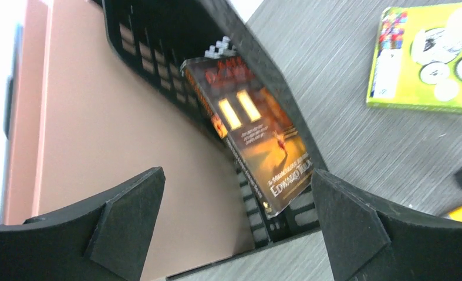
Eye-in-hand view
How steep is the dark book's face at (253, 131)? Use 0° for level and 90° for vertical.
62°.
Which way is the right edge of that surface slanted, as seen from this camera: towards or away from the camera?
Away.
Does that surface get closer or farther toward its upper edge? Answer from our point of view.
Farther.
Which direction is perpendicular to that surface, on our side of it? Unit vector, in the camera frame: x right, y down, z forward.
[0.52, -0.40, -0.75]
